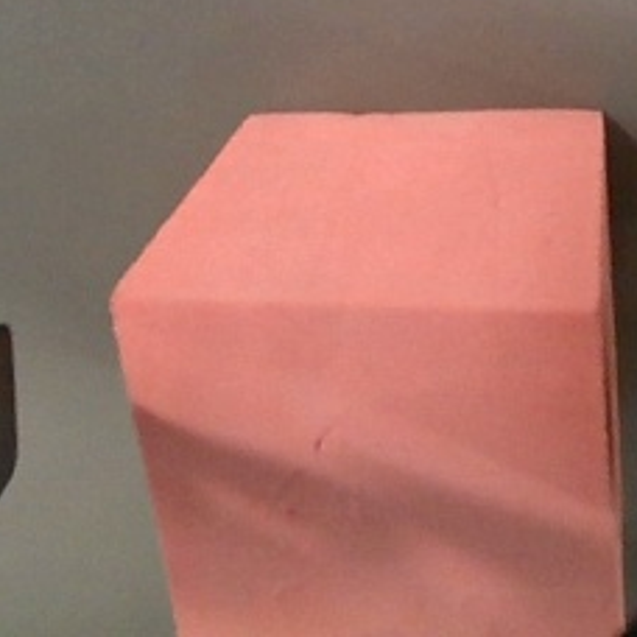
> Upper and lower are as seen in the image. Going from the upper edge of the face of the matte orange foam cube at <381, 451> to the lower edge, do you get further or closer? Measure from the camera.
Further
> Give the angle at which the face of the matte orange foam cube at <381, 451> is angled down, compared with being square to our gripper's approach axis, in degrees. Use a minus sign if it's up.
10
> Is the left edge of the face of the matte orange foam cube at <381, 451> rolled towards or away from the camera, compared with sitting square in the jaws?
Away
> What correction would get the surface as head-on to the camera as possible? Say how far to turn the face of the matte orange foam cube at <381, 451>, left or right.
Turn it right by 13 degrees
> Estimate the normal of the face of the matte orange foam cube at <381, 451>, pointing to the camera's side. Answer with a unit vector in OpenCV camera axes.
x=-0.23, y=0.53, z=-0.81
